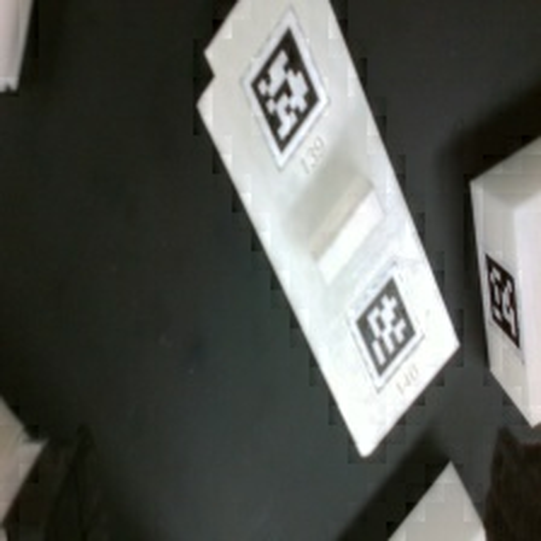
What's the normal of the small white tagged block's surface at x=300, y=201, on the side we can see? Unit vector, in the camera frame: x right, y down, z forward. x=0.06, y=0.31, z=-0.95
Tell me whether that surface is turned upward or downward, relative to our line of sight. Down.
